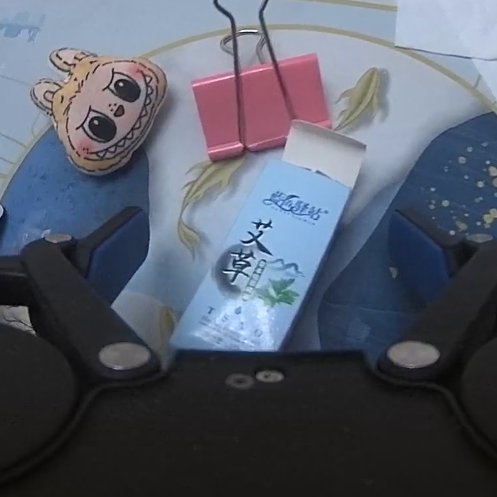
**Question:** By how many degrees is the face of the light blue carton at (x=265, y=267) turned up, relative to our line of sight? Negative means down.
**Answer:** 16

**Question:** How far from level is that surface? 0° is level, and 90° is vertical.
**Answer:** 2 degrees.

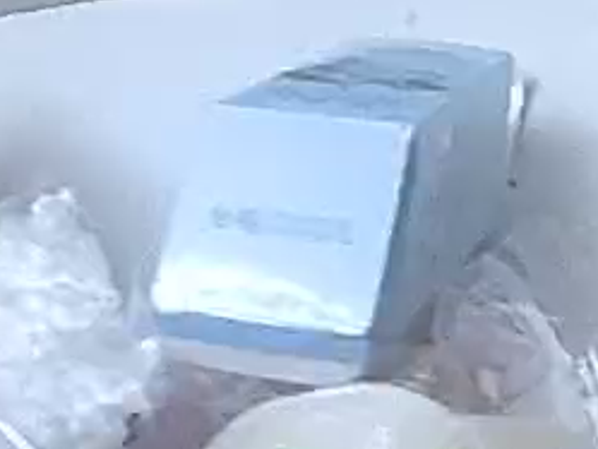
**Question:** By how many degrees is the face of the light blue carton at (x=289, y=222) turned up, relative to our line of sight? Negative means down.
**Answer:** 26

